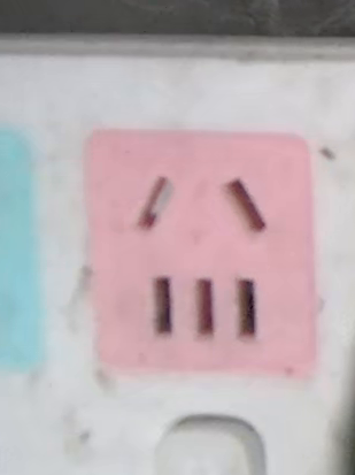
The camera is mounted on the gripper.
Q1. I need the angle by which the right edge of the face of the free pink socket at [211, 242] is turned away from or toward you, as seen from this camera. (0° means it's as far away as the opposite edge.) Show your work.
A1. Normal (right, down, forward): [-0.63, 0.19, -0.76]
Result: 38 deg toward me

